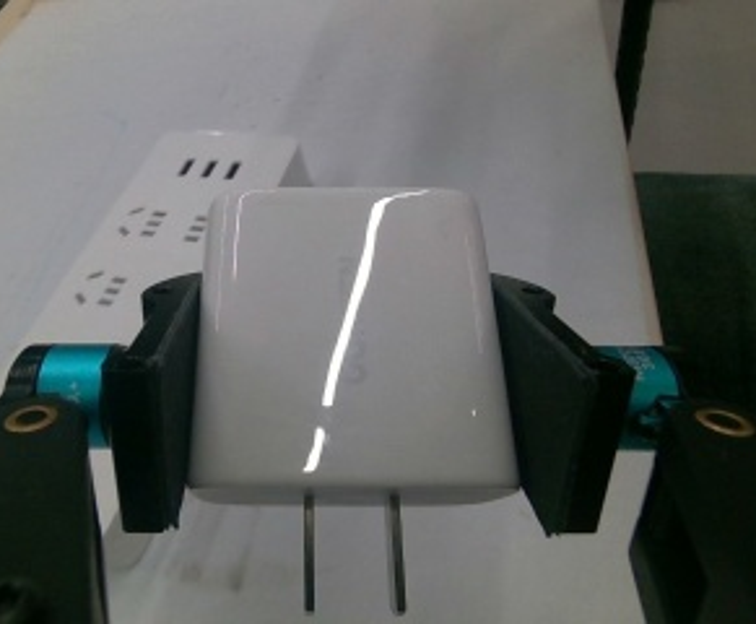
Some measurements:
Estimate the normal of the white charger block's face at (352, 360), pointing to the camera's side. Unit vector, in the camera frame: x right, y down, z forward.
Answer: (0.07, -0.30, -0.95)
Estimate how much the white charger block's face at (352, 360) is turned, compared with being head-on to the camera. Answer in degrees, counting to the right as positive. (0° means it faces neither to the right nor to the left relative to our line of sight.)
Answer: 2
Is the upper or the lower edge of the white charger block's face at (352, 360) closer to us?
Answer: lower
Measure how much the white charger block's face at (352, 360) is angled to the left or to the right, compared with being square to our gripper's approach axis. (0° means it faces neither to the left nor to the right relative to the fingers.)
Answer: 5 degrees left
